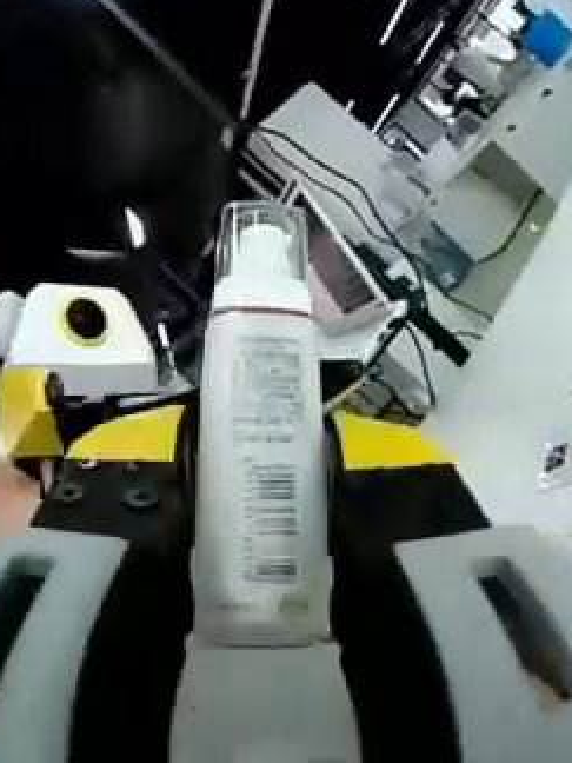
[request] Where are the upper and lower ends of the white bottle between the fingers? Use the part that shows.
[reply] x=258, y=203 and x=264, y=645
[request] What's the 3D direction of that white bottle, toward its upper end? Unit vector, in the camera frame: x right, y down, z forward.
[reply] (-0.04, -0.91, 0.40)
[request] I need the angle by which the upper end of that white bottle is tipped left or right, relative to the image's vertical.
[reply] 1 degree left.
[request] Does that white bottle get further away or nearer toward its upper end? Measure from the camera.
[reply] Further away.
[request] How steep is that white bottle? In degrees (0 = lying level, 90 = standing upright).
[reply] 39 degrees.
